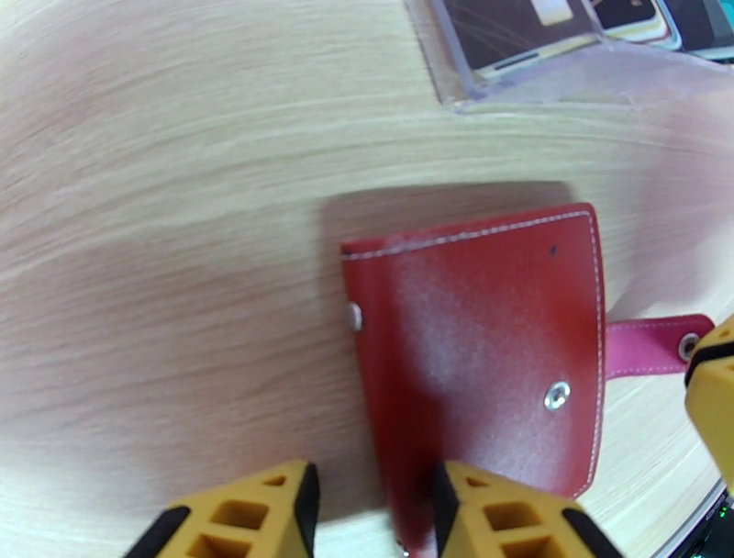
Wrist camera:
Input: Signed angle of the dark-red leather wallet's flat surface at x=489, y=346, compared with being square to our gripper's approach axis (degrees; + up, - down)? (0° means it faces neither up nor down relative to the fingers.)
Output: 21
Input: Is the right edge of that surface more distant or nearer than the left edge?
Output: More distant.
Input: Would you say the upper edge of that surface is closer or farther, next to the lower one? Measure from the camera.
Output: Closer.
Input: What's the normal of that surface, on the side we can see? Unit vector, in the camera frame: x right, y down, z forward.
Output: [0.26, 0.09, -0.96]
